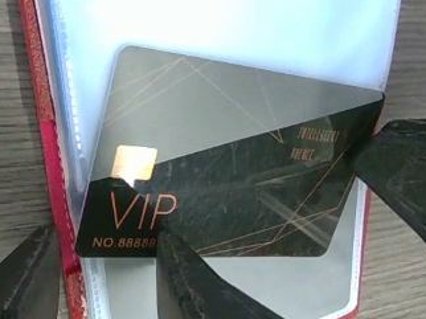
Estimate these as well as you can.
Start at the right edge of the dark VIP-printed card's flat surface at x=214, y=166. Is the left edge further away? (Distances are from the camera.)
No
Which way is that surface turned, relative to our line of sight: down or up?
Down
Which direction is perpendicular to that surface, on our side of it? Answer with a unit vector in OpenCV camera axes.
x=0.51, y=0.38, z=-0.78
